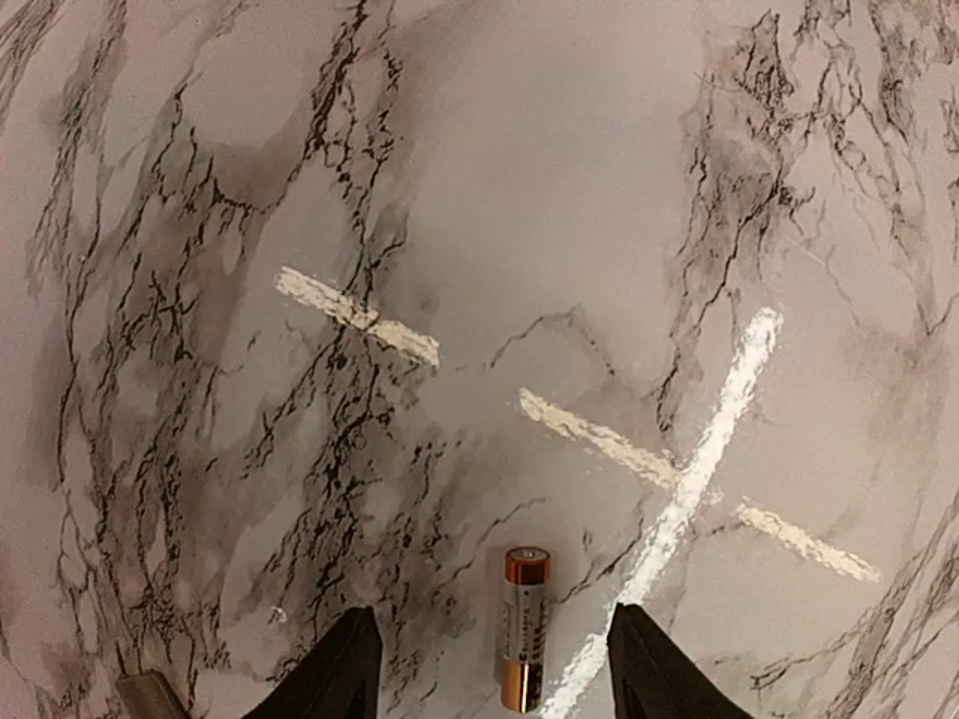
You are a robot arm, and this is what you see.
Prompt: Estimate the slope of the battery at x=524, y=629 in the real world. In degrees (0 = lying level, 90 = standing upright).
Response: 4°

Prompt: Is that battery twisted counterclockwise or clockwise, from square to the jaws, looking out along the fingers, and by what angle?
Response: CW by 1°

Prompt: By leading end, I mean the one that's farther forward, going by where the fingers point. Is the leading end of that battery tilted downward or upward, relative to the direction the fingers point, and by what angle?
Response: Up by 71°

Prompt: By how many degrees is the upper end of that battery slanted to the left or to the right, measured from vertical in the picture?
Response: Right by 2°

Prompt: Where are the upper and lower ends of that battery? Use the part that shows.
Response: x=526, y=547 and x=521, y=712

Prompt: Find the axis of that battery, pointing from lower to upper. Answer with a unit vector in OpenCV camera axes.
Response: (-0.01, -1.00, -0.06)

